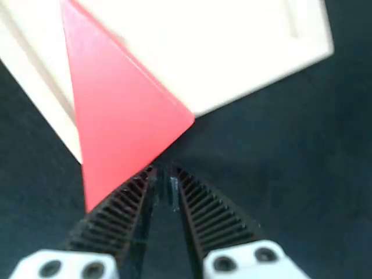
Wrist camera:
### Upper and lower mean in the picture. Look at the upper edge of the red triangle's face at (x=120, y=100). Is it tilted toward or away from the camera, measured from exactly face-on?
Toward the camera.

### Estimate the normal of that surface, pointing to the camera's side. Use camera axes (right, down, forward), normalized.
x=0.06, y=0.45, z=-0.89

